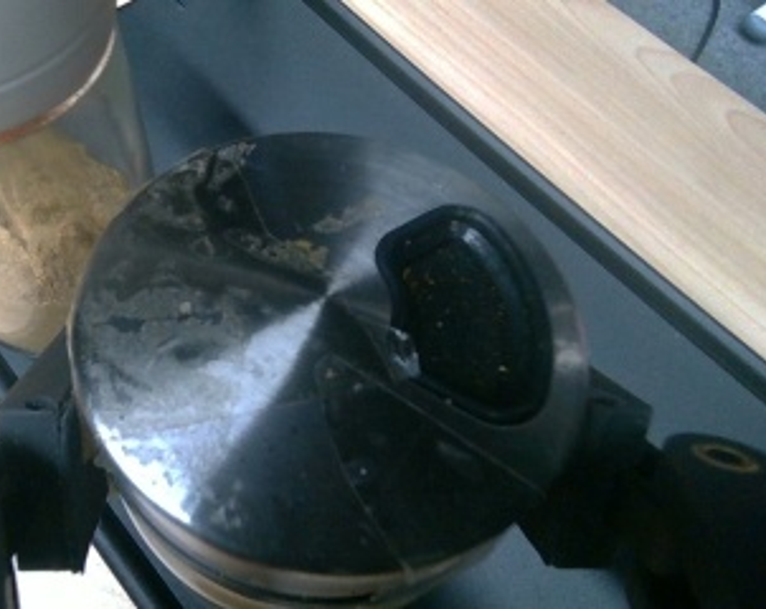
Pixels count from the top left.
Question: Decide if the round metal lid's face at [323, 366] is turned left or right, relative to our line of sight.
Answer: Right.

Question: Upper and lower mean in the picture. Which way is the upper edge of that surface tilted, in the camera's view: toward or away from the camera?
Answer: Away.

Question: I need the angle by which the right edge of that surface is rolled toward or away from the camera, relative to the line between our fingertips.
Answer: Toward by 1°.

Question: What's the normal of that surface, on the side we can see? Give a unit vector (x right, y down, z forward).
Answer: (0.22, -0.48, -0.85)

